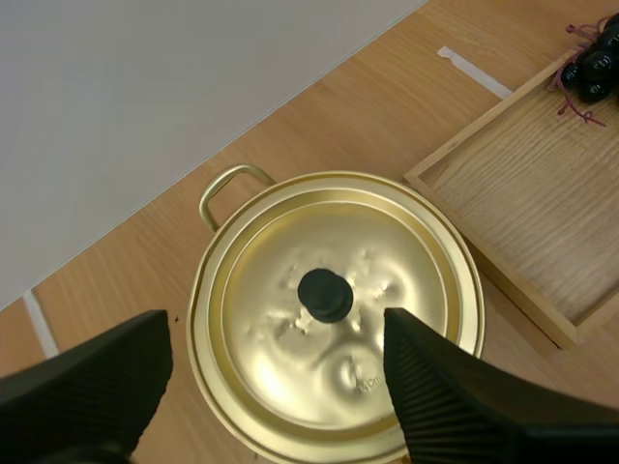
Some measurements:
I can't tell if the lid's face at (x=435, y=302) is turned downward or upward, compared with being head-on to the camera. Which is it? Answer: Upward
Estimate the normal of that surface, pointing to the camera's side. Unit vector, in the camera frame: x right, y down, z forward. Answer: (-0.19, -0.37, -0.91)
